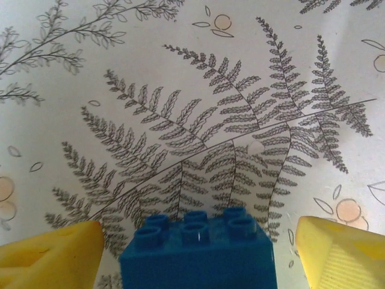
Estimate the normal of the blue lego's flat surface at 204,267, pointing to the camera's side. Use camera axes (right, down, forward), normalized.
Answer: [-0.02, -0.01, -1.00]
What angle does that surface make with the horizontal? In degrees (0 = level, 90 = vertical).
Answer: 1°
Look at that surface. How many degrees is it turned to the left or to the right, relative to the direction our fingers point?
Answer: 0°
